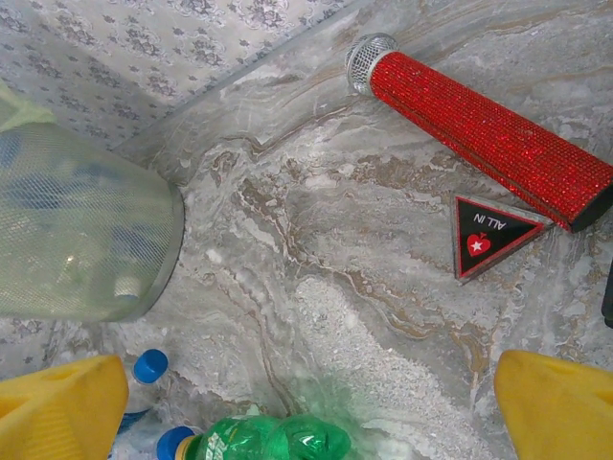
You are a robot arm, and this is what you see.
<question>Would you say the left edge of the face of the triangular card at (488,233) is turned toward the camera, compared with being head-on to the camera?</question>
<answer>No</answer>
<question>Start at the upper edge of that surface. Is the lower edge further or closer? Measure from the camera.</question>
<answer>Closer</answer>
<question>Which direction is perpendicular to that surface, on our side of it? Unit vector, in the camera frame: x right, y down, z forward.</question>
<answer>[-0.64, -0.27, -0.72]</answer>
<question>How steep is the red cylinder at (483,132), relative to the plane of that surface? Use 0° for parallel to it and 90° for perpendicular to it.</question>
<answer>2°</answer>
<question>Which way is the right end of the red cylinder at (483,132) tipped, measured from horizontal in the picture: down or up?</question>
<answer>Down</answer>
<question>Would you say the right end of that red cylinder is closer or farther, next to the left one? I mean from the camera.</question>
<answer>Closer</answer>
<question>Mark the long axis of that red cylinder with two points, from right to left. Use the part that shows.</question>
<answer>(605,211) and (376,63)</answer>
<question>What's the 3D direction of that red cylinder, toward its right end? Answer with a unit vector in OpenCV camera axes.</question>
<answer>[0.47, 0.64, -0.61]</answer>
